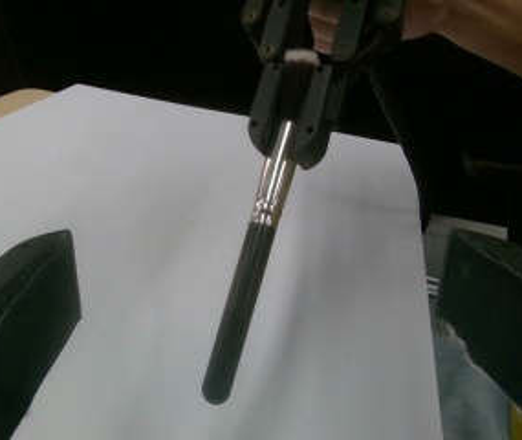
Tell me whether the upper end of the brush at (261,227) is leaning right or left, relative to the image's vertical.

Right.

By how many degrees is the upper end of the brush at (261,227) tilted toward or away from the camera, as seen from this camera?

Away by 10 degrees.

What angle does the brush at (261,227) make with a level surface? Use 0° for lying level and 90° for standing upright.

46 degrees.

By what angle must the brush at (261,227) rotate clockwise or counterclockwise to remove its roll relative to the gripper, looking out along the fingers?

Turn it counterclockwise by 17 degrees.

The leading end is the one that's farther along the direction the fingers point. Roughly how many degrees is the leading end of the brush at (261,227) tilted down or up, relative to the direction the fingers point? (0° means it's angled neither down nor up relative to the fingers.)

Up by 65 degrees.

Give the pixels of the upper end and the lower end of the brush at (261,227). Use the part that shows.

(306,49) and (215,404)

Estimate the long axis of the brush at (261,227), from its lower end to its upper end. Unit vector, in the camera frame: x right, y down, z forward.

(0.25, -0.96, 0.16)

